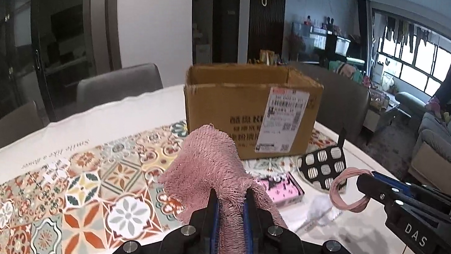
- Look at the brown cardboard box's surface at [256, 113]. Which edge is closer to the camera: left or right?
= The left edge.
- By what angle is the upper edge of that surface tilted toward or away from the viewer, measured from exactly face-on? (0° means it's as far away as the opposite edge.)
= 29 degrees toward the viewer.
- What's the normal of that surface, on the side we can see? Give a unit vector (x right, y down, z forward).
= [0.13, 0.52, -0.84]
